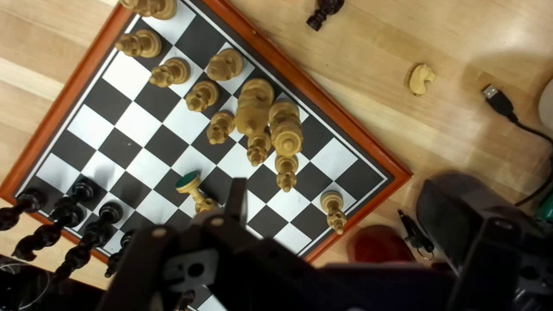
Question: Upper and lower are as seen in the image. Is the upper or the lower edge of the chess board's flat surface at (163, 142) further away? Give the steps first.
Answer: Normal (right, down, forward): (-0.03, 0.36, -0.93)
Result: the lower edge

